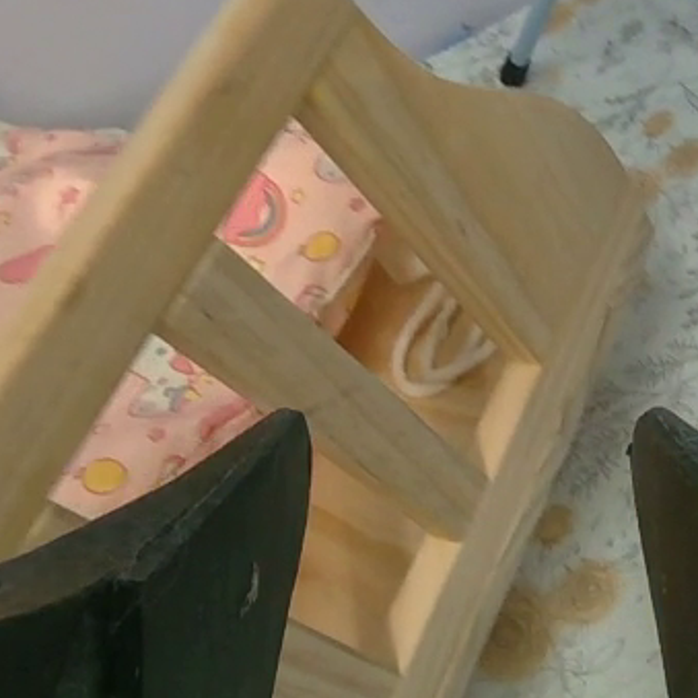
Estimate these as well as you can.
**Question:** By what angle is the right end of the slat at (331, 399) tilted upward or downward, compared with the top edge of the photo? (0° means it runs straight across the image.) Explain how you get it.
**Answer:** Ends: right (474, 518); left (184, 277)
Result: 40 degrees down

